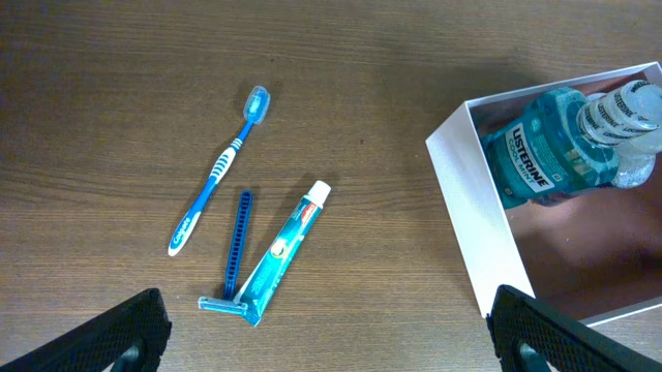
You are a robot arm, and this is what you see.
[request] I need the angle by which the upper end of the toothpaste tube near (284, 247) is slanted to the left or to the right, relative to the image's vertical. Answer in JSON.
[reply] {"direction": "right", "degrees": 32}
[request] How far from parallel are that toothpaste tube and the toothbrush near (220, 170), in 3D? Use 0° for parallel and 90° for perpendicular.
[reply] 6 degrees
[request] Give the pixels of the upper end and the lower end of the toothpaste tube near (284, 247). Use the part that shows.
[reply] (324, 182) and (241, 318)
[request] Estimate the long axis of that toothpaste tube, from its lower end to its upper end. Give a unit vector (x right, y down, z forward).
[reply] x=0.51, y=-0.84, z=0.15
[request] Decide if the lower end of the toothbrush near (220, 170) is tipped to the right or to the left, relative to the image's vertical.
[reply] Left
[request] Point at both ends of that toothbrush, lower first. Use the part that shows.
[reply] (168, 254) and (269, 91)
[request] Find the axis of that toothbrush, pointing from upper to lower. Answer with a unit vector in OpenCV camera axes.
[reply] x=-0.45, y=0.86, z=-0.23
